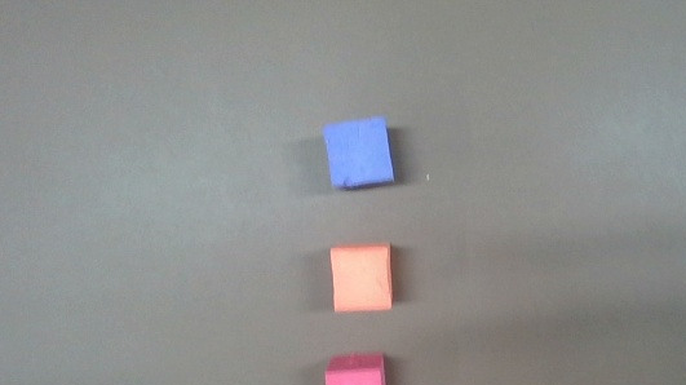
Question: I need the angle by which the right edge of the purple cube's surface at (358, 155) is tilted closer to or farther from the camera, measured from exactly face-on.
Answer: 4 degrees closer to the camera

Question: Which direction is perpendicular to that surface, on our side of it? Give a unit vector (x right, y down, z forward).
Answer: x=-0.11, y=-0.02, z=-0.99

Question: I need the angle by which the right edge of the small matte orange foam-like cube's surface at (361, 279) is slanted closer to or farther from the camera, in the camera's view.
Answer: 5 degrees closer to the camera

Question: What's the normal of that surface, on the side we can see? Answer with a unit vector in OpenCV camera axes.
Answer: x=-0.13, y=-0.04, z=-0.99

